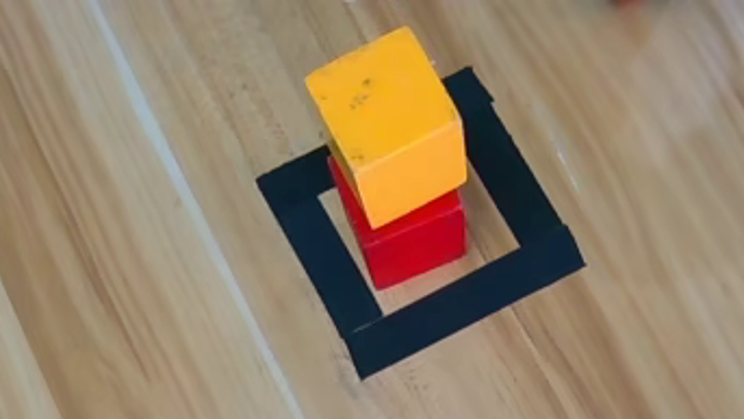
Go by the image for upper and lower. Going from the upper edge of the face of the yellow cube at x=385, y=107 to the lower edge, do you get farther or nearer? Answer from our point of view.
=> nearer
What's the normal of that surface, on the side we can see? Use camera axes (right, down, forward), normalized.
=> x=-0.15, y=-0.47, z=-0.87
